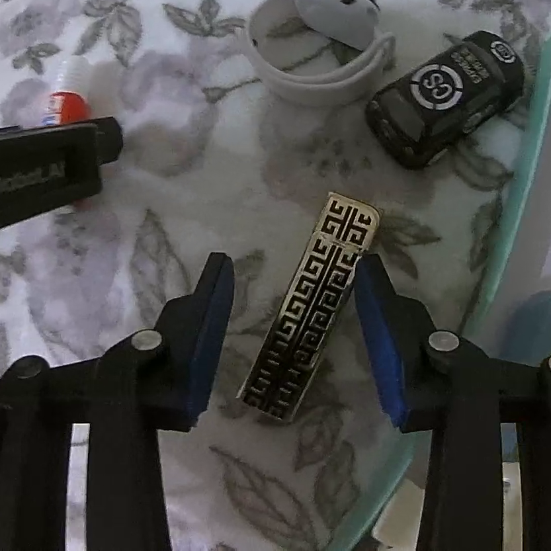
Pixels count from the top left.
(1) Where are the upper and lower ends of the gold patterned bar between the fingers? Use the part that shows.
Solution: (358, 200) and (262, 412)
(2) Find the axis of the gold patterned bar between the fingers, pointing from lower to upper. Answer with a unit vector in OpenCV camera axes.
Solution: [0.39, -0.91, -0.12]
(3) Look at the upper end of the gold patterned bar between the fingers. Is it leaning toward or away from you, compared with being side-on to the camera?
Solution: toward me
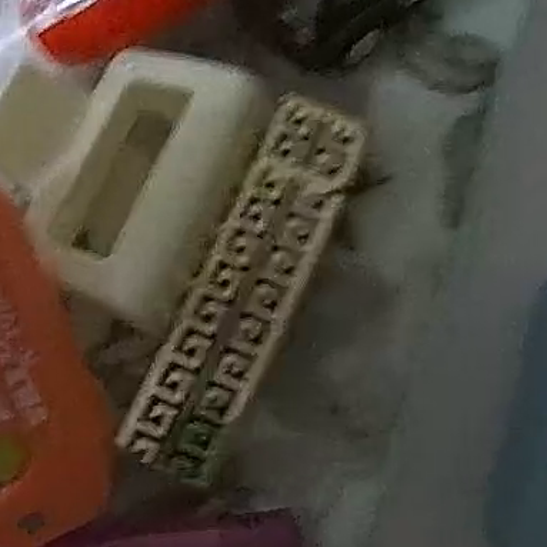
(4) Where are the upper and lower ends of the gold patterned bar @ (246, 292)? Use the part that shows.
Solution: (332, 107) and (157, 475)
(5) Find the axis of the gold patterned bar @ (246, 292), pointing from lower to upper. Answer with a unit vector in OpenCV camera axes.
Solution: [0.41, -0.89, 0.20]
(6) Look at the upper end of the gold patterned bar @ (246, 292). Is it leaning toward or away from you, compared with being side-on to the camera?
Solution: away from me
